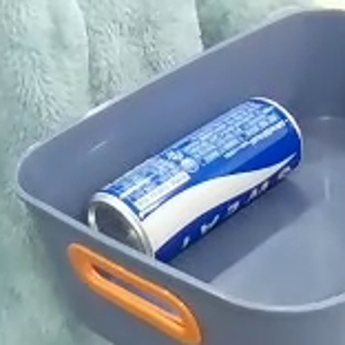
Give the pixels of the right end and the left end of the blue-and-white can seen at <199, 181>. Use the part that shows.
<296, 122> and <104, 243>
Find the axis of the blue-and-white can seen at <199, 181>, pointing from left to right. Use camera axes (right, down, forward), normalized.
(0.71, -0.46, 0.54)
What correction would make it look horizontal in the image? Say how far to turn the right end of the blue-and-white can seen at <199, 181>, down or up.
Turn it 32 deg down.
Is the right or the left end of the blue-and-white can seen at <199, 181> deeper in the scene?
The right end.
